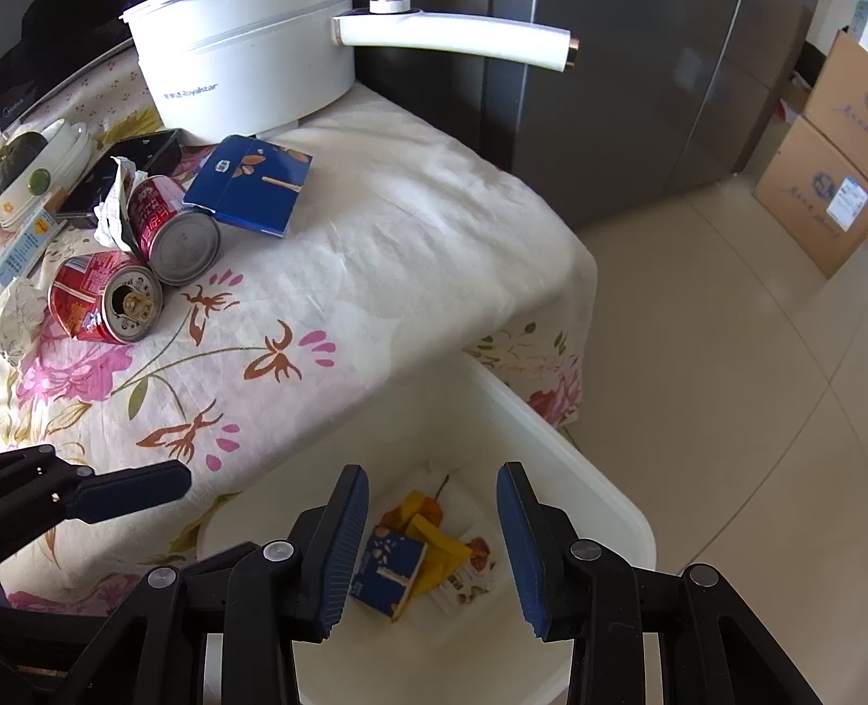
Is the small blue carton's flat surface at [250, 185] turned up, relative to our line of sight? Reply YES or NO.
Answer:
YES
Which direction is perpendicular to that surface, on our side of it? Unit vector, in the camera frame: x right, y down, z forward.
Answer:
(0.51, -0.45, -0.74)
